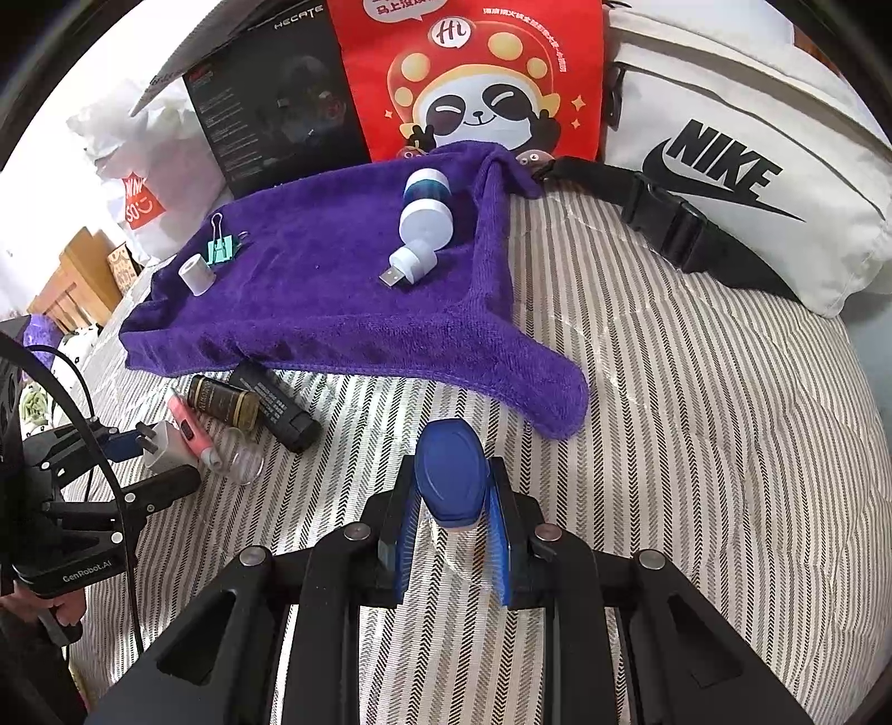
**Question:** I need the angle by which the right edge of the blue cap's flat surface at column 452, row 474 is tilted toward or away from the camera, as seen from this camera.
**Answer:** 0 degrees

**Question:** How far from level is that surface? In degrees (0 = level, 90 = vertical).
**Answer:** 8 degrees

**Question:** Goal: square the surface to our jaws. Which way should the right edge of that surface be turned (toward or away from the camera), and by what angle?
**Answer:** 0 degrees

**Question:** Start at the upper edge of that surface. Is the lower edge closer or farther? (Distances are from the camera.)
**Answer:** closer

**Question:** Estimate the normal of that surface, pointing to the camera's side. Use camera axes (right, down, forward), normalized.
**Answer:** [-0.01, -0.59, -0.81]

